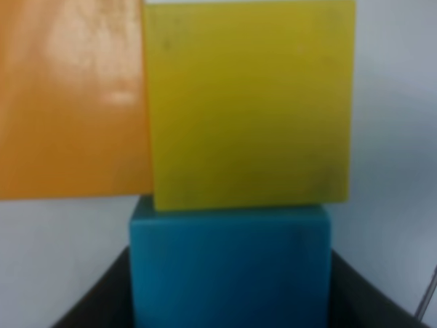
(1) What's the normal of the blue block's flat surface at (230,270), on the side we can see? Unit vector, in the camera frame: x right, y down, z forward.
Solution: x=0.09, y=0.27, z=-0.96
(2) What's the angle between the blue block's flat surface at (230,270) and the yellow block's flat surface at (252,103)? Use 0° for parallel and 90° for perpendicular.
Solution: 2°.
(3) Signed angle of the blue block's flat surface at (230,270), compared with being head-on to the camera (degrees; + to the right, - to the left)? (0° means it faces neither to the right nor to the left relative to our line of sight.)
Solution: 7
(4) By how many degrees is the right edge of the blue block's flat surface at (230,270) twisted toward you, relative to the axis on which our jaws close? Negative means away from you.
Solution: -3
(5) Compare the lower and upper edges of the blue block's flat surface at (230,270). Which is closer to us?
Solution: Upper.
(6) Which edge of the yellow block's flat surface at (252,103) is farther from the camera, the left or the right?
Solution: Right.
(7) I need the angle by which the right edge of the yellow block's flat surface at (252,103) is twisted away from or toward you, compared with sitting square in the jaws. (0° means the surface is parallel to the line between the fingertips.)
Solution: Away by 4°.
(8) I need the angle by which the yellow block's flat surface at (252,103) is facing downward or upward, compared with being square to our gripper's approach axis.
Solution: Up by 8°.
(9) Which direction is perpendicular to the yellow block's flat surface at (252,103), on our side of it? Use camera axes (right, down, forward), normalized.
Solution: x=0.11, y=0.26, z=-0.96
